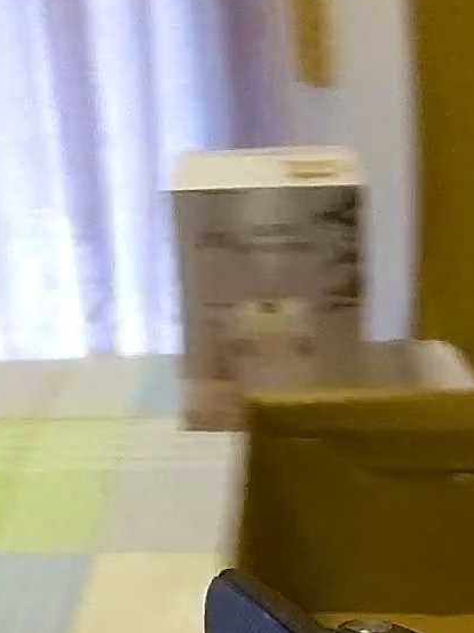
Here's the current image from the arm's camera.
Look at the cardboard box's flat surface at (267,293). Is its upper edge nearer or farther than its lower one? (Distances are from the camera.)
nearer
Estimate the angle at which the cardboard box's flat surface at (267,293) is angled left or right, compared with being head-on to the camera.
0 degrees
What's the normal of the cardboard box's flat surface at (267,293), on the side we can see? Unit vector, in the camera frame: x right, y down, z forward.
x=-0.03, y=0.36, z=-0.93
